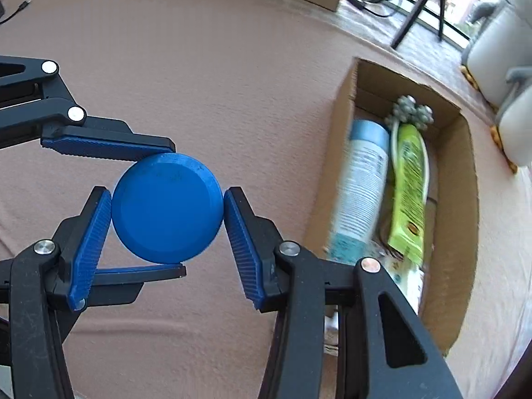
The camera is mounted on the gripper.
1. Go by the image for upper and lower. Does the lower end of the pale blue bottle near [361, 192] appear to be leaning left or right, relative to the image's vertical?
Left
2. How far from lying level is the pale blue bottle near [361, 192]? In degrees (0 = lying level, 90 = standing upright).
2°
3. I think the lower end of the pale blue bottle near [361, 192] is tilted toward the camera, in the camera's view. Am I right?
Yes
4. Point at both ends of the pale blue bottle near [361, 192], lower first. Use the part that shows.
[342, 263] and [372, 120]
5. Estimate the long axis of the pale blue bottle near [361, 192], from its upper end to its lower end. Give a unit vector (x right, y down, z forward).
x=-0.36, y=0.83, z=-0.42
